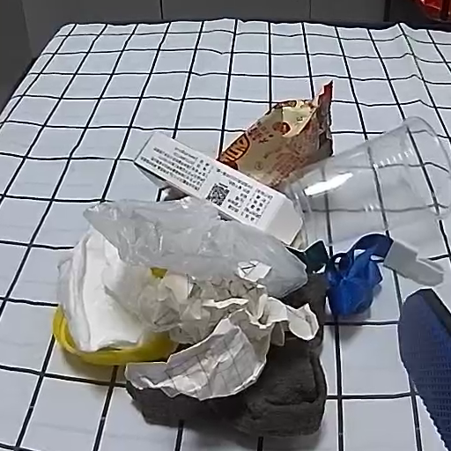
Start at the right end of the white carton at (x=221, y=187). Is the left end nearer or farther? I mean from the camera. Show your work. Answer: Ends: left (x=139, y=147); right (x=302, y=227)
Axis, right to left (right, down, forward): (-0.80, -0.42, 0.43)
Result: Farther.
